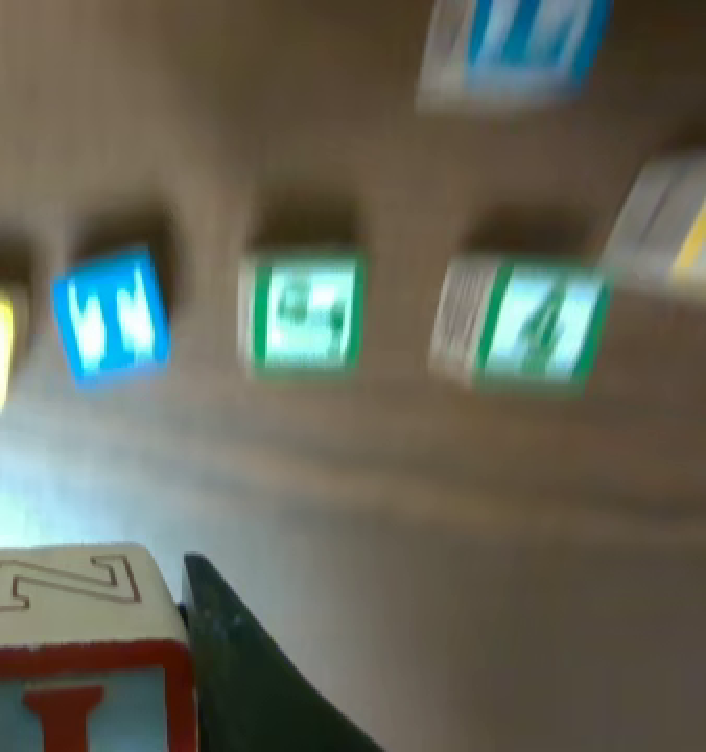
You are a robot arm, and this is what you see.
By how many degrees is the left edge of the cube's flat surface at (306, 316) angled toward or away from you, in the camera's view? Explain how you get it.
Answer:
Normal (right, down, forward): (0.28, 0.22, -0.94)
Result: 13 degrees toward
